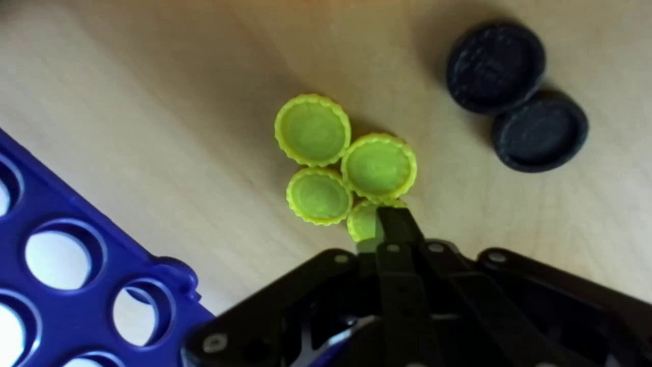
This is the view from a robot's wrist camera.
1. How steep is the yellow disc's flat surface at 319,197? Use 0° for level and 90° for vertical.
3°
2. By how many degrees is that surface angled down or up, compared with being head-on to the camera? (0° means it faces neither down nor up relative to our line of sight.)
Down by 35°
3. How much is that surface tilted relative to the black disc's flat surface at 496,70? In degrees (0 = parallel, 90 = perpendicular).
1°
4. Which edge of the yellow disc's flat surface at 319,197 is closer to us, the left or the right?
The right edge
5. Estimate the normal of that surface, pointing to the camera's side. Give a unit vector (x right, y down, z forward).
(-0.19, 0.53, -0.83)
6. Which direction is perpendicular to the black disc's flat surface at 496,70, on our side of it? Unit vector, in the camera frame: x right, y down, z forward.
(-0.19, 0.54, -0.82)
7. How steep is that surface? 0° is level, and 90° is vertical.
2°
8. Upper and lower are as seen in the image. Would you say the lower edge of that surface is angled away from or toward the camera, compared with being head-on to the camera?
Away from the camera
